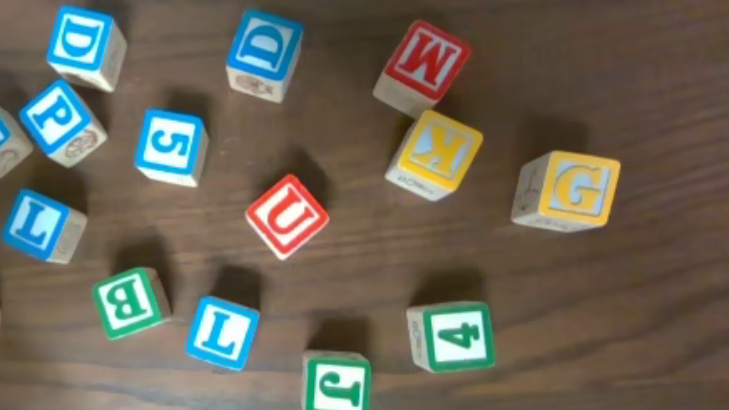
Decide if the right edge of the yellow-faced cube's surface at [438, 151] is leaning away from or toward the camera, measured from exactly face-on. Away from the camera.
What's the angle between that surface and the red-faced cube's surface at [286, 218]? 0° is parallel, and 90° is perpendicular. 2 degrees.
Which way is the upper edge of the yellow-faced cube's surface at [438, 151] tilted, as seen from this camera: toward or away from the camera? Away from the camera.
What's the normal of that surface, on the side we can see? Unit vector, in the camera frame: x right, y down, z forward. x=0.15, y=-0.14, z=-0.98
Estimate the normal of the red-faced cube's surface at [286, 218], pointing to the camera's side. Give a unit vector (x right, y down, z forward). x=0.16, y=-0.18, z=-0.97
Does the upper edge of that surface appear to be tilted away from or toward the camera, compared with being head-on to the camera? Away from the camera.
